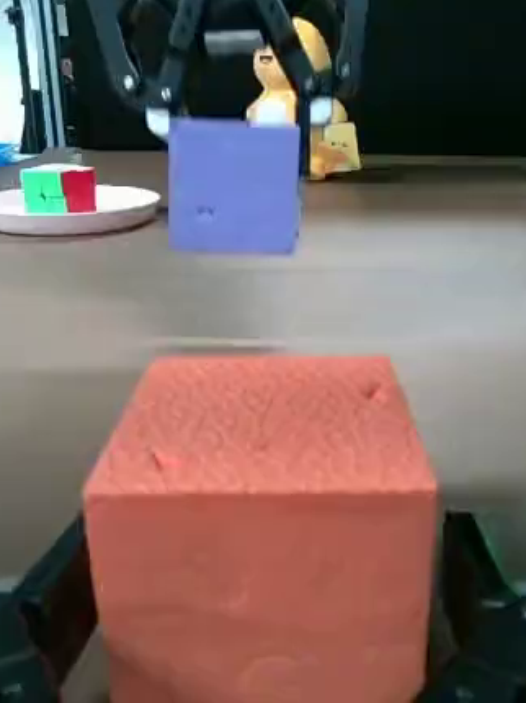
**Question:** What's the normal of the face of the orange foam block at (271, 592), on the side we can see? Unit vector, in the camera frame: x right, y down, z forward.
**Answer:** [-0.04, 0.31, -0.95]

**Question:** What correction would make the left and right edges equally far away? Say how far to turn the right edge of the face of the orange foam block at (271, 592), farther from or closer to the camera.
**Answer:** Turn it 2 degrees farther from the camera

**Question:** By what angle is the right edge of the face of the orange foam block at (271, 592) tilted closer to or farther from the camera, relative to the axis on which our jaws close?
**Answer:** 3 degrees farther

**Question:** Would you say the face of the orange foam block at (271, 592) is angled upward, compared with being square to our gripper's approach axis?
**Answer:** No

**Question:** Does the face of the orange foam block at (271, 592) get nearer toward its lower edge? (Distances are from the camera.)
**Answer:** No

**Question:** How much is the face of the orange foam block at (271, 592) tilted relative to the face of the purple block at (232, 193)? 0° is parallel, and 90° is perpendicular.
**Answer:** 7 degrees

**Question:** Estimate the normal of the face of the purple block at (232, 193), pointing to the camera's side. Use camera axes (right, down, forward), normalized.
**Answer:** [-0.15, 0.37, -0.92]

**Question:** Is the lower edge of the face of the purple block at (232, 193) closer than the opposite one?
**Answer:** No

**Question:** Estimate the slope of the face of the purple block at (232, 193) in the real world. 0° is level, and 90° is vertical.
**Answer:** 90 degrees

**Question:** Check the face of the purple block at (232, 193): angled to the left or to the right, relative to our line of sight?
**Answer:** Left

